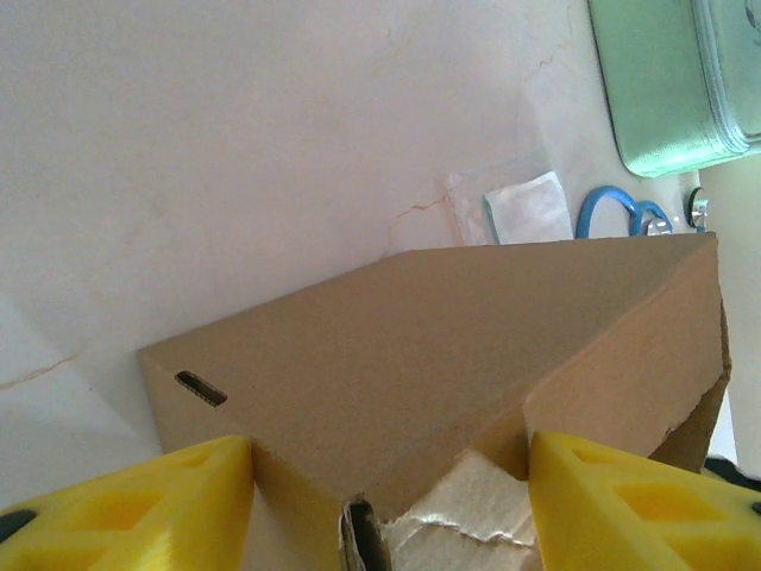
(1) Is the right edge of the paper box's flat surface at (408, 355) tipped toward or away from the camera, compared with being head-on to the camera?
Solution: toward the camera
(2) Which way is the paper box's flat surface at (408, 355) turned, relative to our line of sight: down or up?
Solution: up
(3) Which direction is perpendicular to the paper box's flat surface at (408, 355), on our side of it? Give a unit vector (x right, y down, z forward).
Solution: [-0.22, -0.95, -0.24]
